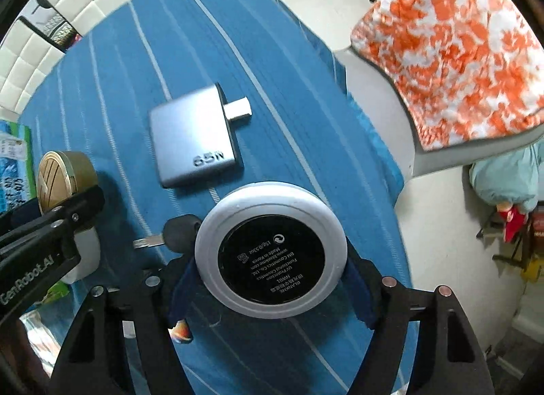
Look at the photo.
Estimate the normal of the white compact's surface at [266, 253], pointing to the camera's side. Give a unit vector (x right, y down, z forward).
(0.01, 0.20, -0.98)

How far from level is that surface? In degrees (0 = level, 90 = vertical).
8 deg.

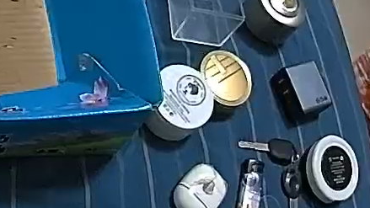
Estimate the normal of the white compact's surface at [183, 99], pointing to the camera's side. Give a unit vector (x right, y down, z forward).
(0.41, -0.38, -0.83)

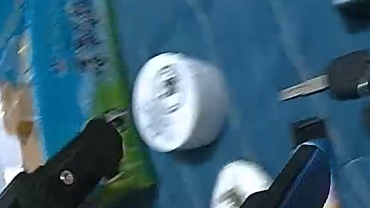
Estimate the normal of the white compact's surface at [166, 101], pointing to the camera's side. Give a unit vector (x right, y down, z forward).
(-0.66, 0.00, -0.75)

